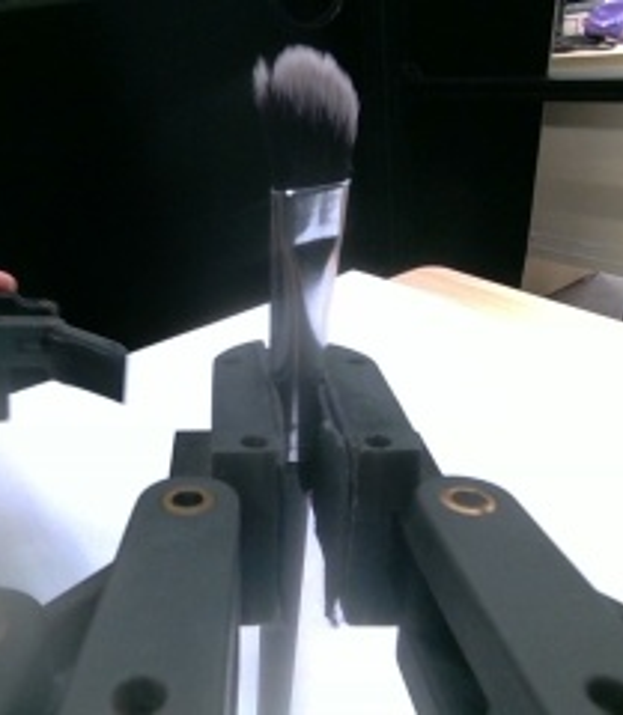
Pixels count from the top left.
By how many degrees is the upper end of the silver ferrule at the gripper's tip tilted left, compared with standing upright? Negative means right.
-10
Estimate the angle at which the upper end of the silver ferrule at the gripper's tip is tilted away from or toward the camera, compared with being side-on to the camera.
17° toward.
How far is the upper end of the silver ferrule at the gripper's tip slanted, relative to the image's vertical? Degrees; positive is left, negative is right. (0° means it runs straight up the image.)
-4
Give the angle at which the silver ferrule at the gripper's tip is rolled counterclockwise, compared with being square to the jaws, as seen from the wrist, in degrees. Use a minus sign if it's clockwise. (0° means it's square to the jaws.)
-2
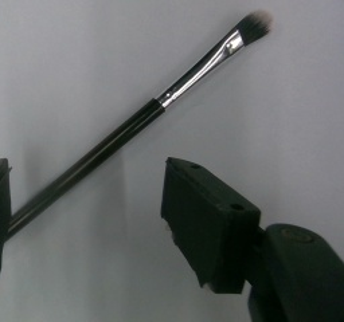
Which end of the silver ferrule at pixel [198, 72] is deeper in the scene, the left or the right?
Right.
